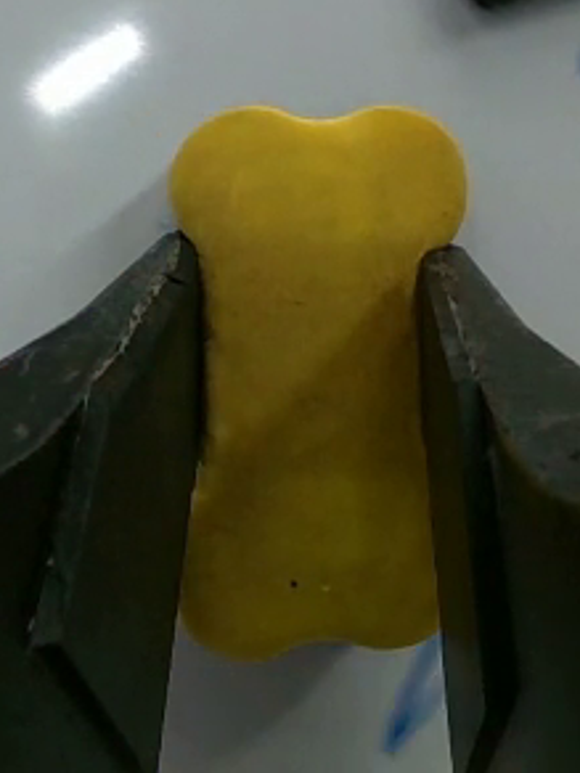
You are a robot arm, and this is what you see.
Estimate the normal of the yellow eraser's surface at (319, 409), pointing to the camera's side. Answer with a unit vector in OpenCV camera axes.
[0.00, 0.26, -0.97]

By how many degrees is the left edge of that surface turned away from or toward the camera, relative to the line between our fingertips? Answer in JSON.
{"direction": "toward", "degrees": 4}

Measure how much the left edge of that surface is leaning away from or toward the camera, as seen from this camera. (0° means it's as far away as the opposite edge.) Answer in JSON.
{"direction": "toward", "degrees": 2}

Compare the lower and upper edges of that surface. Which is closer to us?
Upper.

